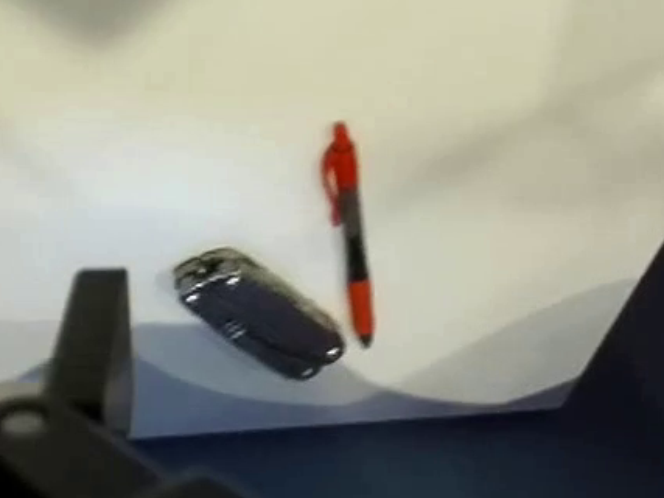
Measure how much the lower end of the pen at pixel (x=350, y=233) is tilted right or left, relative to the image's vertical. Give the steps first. Ends: lower (x=368, y=346); upper (x=332, y=123)
Result: right by 9 degrees
